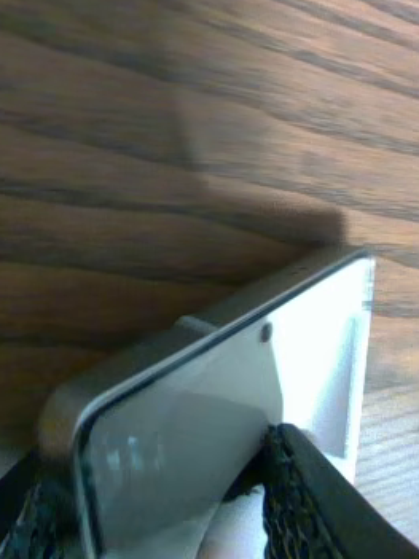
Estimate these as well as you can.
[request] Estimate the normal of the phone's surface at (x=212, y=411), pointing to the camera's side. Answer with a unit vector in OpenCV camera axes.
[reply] (0.69, 0.14, -0.71)
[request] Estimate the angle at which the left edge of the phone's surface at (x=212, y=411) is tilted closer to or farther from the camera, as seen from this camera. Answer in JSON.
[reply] {"direction": "closer", "degrees": 47}
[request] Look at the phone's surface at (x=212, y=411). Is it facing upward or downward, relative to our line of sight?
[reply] Down
